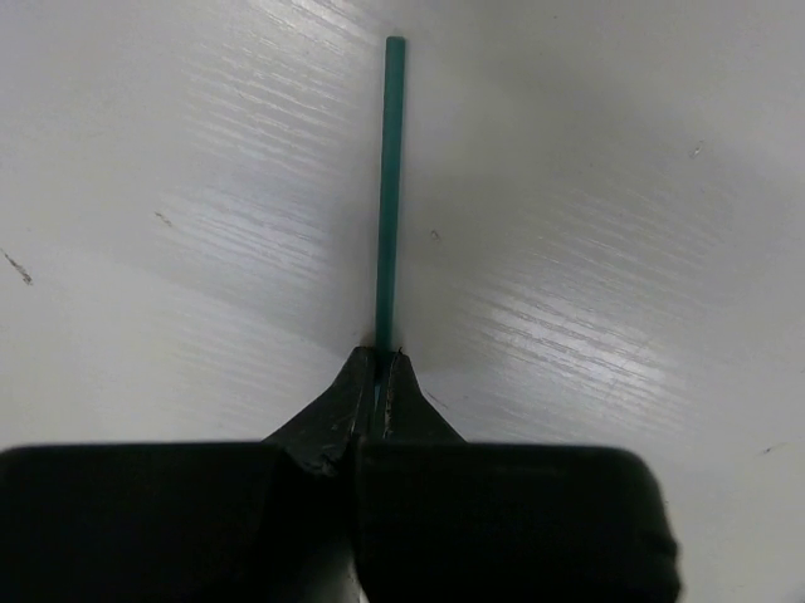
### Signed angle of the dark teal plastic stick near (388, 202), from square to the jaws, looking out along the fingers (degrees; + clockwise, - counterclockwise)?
3

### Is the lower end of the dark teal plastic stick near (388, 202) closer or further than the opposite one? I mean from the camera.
Further.

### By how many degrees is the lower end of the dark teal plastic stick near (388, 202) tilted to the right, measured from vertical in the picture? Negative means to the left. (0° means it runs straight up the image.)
-2

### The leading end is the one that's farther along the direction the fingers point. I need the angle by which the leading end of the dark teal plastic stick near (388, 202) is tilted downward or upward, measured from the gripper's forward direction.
Up by 71 deg.

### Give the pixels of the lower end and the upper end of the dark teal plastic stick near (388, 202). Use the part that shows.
(383, 351) and (395, 36)

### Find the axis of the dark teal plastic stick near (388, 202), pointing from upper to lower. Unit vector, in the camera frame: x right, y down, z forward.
(-0.05, 0.85, 0.52)

